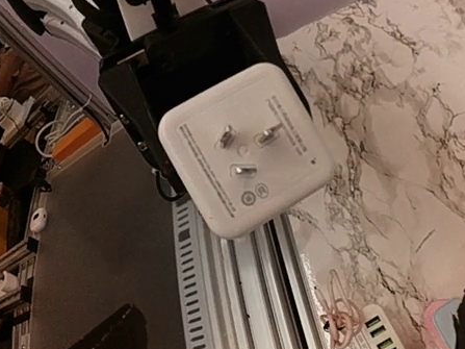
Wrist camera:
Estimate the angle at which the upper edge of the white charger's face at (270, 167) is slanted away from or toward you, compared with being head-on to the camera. 3° away from me
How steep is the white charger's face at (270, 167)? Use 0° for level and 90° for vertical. 46°
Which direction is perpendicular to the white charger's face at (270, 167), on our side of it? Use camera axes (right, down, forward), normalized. x=0.03, y=-0.03, z=-1.00
